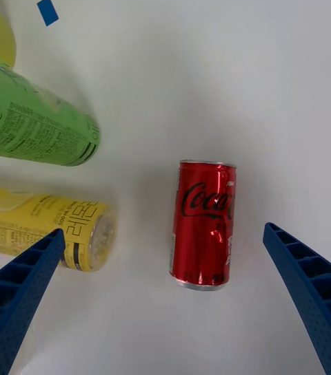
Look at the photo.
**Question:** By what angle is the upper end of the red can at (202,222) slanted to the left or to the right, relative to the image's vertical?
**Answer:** 3 deg right

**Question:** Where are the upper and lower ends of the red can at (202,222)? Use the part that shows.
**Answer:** (205,161) and (199,289)

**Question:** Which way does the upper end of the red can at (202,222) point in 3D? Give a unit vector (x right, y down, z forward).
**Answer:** x=0.06, y=-1.00, z=0.00

